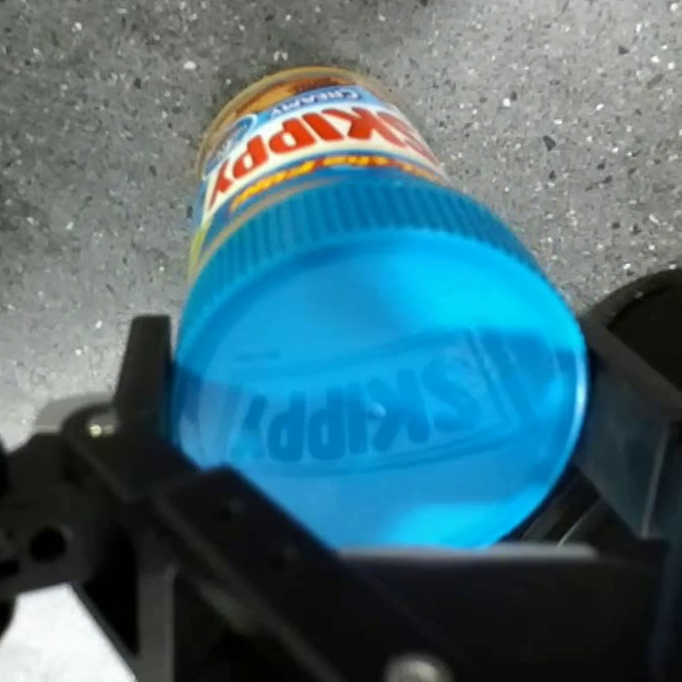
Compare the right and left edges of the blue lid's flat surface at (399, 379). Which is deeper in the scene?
Right
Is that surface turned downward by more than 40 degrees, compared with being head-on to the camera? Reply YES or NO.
NO
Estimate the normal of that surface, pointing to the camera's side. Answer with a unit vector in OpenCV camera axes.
(0.12, 0.31, -0.94)
